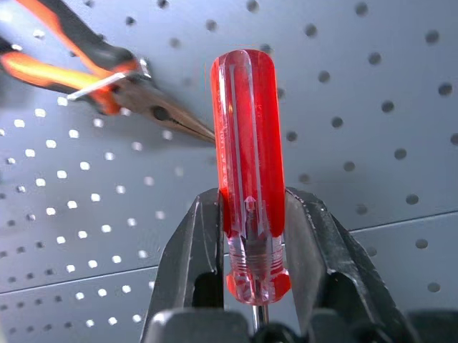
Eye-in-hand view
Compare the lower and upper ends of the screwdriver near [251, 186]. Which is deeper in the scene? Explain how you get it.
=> Ends: lower [261, 330]; upper [241, 49]
Axis, upper to lower (right, down, forward): [0.08, 0.99, 0.09]
Result: lower
